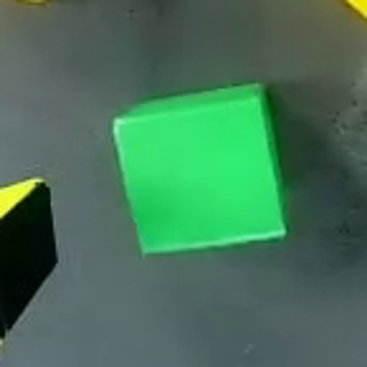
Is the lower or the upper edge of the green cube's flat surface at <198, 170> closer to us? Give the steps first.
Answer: Normal (right, down, forward): x=-0.23, y=0.26, z=-0.94
Result: The upper edge.
